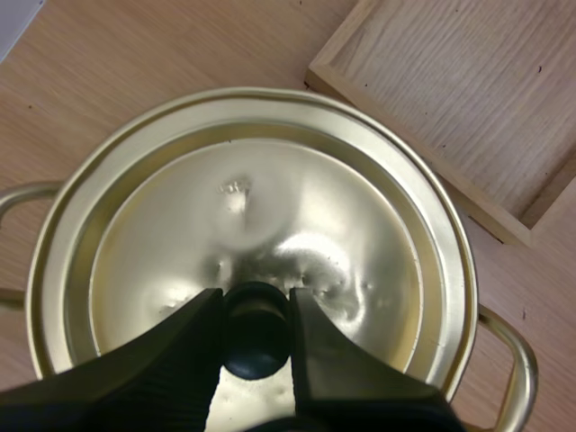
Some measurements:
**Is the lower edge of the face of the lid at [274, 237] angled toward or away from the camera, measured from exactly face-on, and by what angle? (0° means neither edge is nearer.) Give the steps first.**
Normal (right, down, forward): x=0.03, y=0.07, z=-1.00
Result: Away from the camera by 8 degrees

